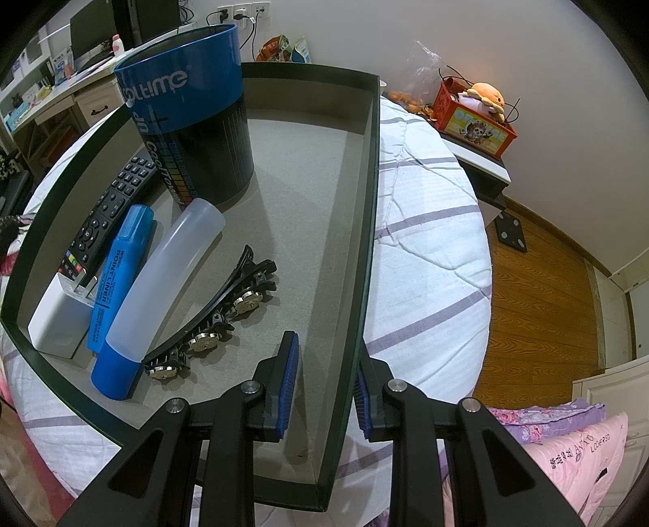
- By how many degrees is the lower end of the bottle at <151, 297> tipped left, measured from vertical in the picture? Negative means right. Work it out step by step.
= Ends: lower <109, 397>; upper <211, 204>
Result: 28
